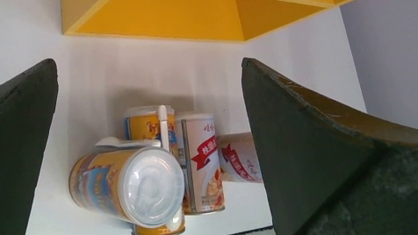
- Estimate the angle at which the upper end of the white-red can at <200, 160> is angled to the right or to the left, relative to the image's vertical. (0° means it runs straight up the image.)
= 8 degrees to the left.
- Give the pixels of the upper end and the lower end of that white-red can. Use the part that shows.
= <193, 111> and <207, 213>
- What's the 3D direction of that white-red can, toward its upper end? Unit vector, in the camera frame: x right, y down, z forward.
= x=-0.14, y=-0.99, z=0.06
